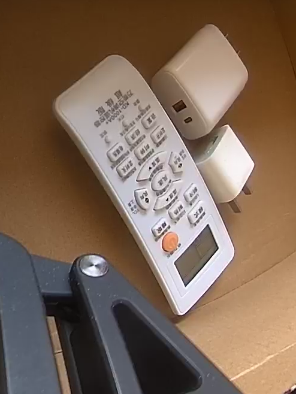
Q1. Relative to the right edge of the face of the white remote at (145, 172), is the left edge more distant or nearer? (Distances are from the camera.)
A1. Nearer.

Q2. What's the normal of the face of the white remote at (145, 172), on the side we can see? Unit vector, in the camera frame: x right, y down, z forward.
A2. (0.53, 0.04, -0.85)

